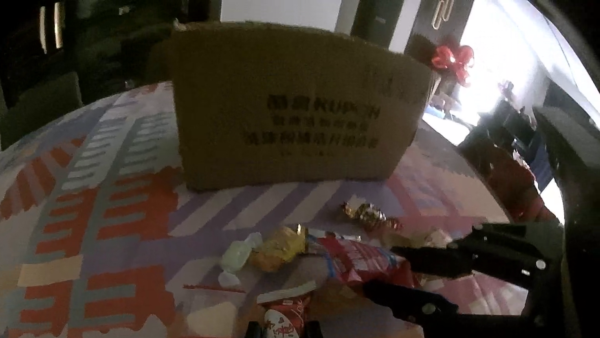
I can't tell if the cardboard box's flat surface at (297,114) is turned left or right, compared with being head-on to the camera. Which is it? right
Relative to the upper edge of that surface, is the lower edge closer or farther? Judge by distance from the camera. farther
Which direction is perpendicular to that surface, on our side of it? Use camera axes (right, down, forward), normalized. (0.30, 0.63, -0.72)
